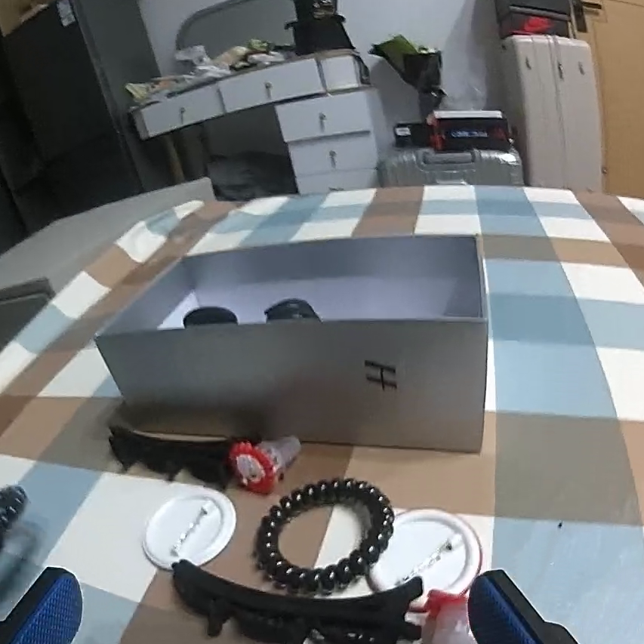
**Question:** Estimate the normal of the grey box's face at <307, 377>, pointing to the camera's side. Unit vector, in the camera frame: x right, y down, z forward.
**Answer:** x=-0.25, y=0.49, z=-0.84

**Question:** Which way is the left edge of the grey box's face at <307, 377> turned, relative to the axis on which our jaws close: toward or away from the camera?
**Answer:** Away from the camera.

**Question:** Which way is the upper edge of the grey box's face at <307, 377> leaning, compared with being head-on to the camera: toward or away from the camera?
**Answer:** Toward the camera.

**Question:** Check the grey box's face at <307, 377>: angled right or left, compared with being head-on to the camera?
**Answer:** Left.

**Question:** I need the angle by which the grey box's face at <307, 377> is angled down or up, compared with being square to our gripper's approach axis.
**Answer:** Down by 31°.

